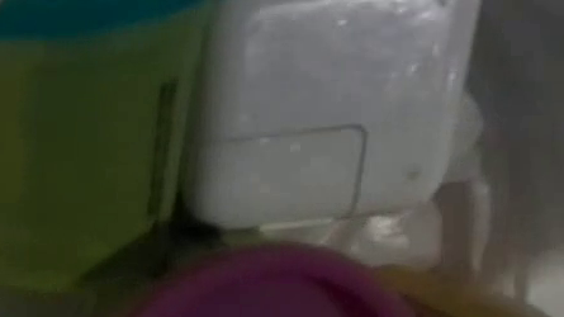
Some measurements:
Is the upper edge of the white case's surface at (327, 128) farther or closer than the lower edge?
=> closer
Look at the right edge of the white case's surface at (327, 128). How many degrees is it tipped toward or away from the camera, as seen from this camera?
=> away by 25°
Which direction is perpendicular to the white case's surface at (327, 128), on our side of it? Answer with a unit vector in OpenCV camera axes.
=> (0.39, 0.22, -0.89)
